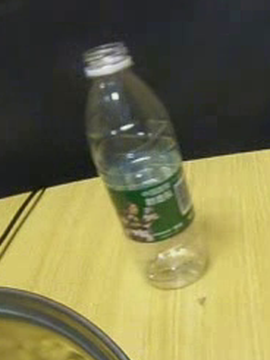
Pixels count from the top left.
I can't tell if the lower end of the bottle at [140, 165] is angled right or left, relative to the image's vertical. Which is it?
Right
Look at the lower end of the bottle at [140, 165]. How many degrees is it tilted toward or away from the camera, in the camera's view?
19° away from the camera
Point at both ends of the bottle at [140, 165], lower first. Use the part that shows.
[182, 286] and [101, 45]
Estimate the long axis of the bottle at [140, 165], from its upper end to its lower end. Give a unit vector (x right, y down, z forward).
(0.28, 0.90, 0.32)
